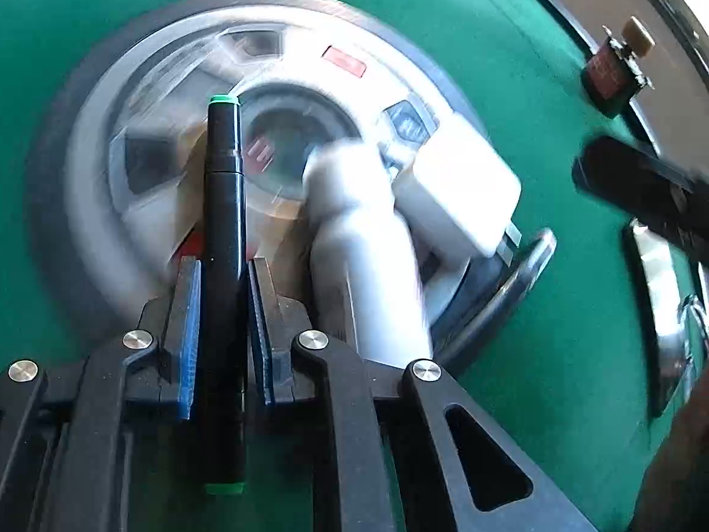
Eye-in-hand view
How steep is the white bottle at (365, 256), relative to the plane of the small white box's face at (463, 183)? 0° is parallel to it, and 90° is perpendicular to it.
6°.

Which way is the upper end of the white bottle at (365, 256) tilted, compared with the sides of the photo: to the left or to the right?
To the left.

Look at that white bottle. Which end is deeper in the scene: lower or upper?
The upper end.

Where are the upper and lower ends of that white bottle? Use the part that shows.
(331, 143) and (391, 371)

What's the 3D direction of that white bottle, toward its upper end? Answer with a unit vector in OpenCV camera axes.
x=-0.25, y=-0.93, z=0.26

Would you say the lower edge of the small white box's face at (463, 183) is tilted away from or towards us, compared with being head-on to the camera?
Towards us.

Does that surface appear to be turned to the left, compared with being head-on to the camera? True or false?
False.

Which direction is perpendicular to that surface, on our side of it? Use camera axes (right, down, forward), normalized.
x=0.40, y=-0.24, z=-0.88

